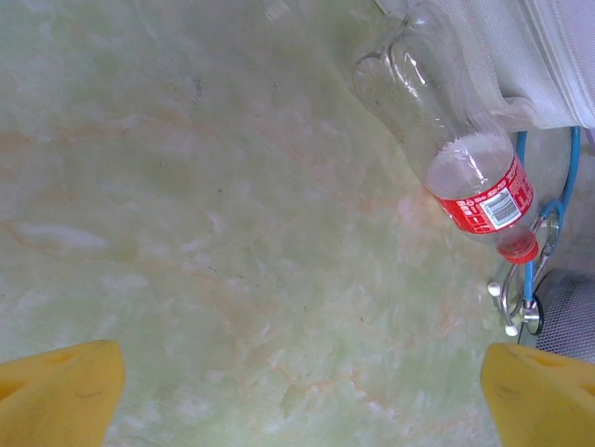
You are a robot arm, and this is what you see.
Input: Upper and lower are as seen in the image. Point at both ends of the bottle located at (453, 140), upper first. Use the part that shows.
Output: (383, 18) and (522, 264)
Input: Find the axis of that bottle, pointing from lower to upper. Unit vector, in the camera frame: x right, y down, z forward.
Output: [-0.61, -0.66, -0.43]
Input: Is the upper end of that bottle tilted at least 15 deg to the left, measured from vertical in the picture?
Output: Yes.
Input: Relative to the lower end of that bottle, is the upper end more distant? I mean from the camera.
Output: No.
